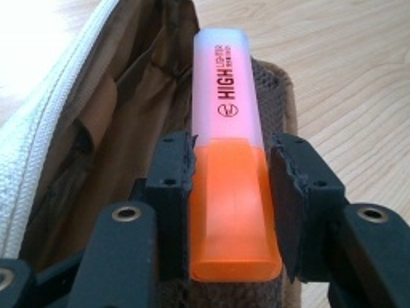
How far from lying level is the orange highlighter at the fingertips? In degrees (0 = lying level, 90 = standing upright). 3°
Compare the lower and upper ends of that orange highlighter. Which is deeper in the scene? The upper end
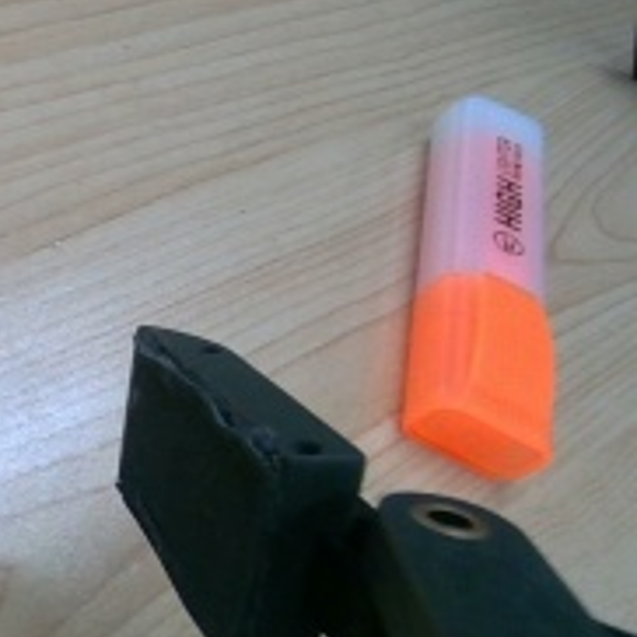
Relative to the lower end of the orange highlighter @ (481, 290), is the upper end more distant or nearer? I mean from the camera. More distant
